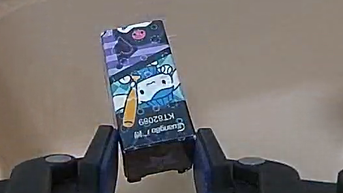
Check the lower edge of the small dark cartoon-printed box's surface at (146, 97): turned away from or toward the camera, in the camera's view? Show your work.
Normal (right, down, forward): (-0.15, -0.62, -0.77)
Result: Toward the camera.
